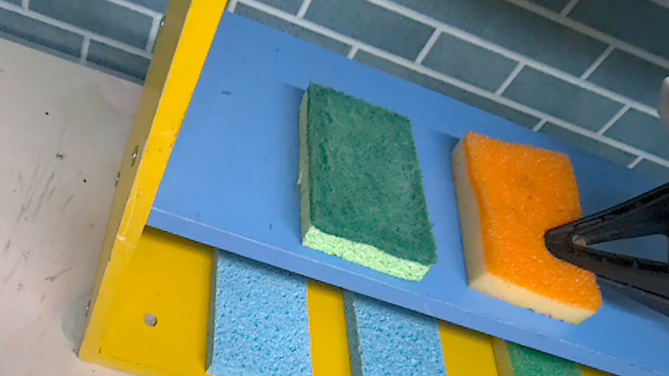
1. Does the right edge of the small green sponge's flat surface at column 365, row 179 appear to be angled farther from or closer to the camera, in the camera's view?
Farther from the camera.
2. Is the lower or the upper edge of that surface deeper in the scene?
The upper edge.
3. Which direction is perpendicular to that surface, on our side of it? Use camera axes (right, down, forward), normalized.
[0.47, -0.67, -0.57]
